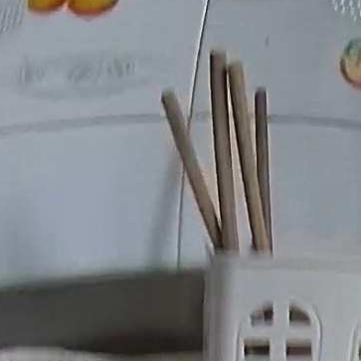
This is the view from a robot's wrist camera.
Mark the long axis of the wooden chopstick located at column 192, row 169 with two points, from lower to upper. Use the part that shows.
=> column 220, row 247 and column 166, row 91
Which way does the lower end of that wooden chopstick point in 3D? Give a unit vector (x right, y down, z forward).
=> (0.36, 0.90, 0.24)
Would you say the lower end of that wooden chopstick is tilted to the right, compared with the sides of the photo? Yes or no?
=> Yes
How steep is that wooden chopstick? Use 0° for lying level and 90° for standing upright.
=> 65 deg
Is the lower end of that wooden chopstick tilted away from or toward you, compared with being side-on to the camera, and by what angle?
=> 14 deg away
